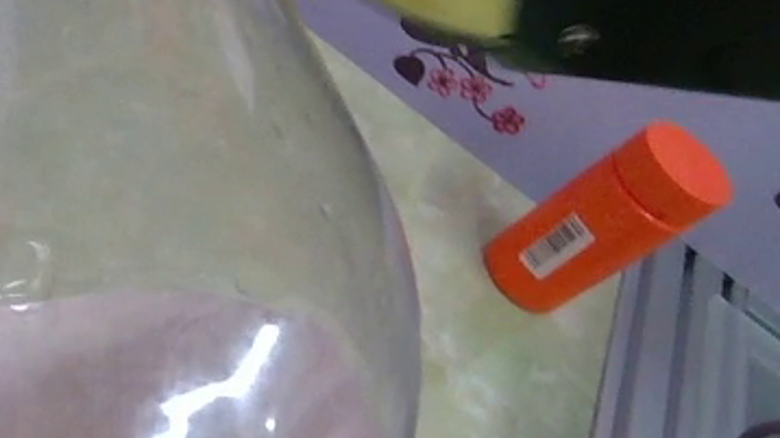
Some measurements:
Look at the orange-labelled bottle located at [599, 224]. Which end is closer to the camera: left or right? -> Right
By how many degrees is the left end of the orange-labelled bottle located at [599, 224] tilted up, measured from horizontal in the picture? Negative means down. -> -33
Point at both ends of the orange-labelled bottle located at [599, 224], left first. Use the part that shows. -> [500, 289] and [711, 151]
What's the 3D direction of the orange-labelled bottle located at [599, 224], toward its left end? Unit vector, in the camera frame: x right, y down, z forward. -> (-0.58, 0.53, 0.62)
